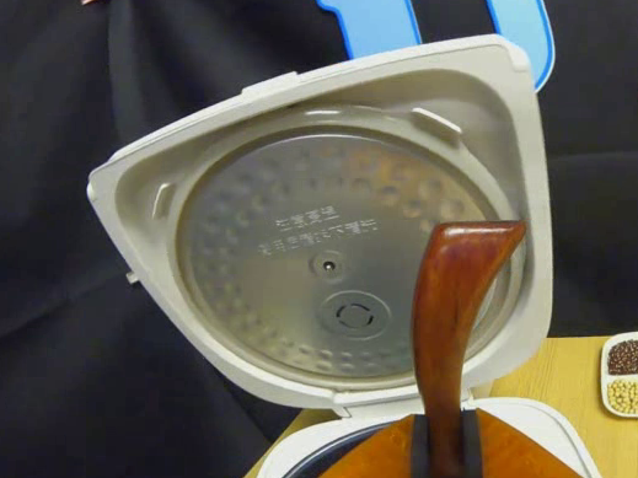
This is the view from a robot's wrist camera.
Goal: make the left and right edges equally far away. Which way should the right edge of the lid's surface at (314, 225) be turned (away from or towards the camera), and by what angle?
turn it 12 deg away from the camera
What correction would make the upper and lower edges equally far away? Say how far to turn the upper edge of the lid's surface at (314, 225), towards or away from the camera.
turn it 28 deg away from the camera
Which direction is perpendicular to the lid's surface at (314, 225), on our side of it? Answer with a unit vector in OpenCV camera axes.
[-0.17, 0.50, -0.85]
